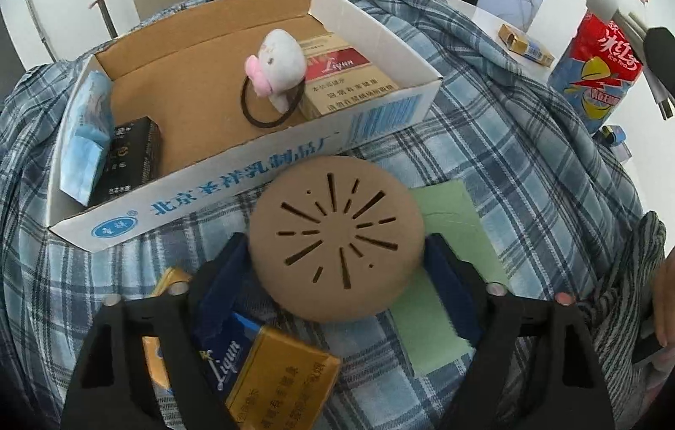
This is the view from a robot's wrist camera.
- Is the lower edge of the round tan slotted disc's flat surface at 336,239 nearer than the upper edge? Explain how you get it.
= Normal (right, down, forward): [0.01, -0.42, -0.91]
Result: yep
